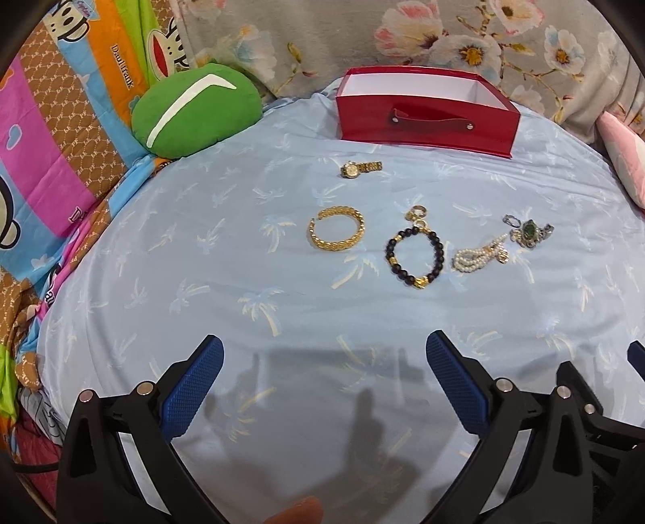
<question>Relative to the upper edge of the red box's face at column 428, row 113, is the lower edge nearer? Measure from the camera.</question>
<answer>Nope.</answer>
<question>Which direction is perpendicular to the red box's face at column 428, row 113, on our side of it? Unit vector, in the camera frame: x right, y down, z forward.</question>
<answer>(-0.20, 0.83, -0.51)</answer>
